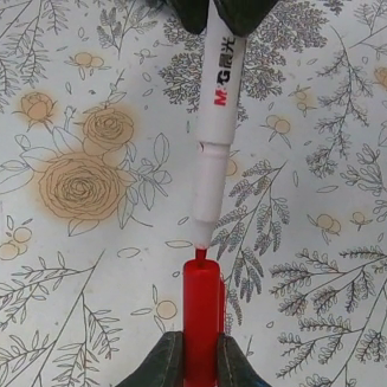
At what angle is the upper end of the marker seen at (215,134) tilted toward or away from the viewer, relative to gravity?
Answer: 38° away
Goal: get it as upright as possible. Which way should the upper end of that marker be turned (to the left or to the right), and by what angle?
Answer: Turn it 12° right
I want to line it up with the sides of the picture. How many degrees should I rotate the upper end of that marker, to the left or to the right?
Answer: Turn it 6° left
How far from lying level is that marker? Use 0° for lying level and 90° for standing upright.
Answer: 51°
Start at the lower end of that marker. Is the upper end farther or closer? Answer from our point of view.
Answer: Closer
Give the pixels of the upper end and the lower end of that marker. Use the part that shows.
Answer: (229,2) and (203,249)
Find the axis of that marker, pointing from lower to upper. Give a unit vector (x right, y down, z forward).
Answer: [0.09, -0.96, -0.26]
